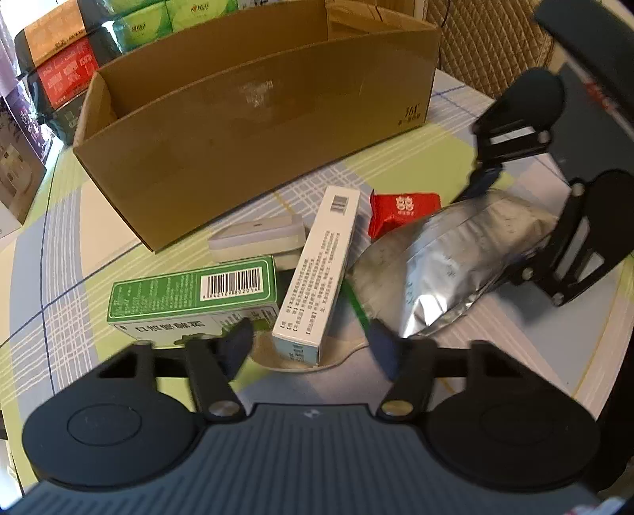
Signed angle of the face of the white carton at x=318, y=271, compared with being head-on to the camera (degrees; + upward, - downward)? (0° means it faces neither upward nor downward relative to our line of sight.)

35

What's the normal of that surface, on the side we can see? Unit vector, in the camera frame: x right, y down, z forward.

x=0.03, y=-0.62, z=-0.79

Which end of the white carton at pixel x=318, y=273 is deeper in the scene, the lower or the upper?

upper

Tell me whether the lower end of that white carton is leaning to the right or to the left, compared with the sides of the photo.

left

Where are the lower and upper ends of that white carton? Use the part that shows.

x=289, y=358 and x=347, y=186

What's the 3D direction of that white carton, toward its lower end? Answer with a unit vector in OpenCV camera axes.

x=-0.27, y=0.75, z=-0.60

